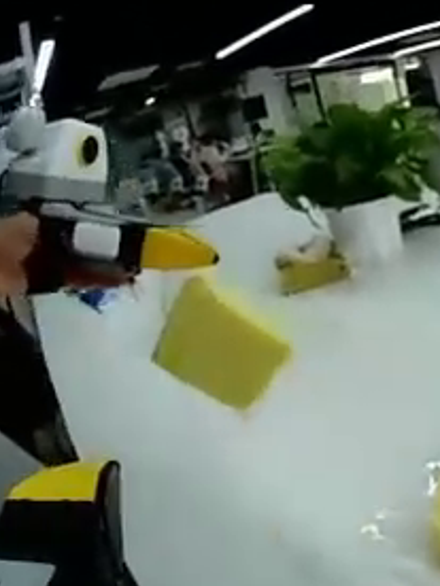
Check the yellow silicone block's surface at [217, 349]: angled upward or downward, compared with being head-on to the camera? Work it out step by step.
Normal (right, down, forward): x=-0.29, y=0.17, z=-0.94
Result: Down
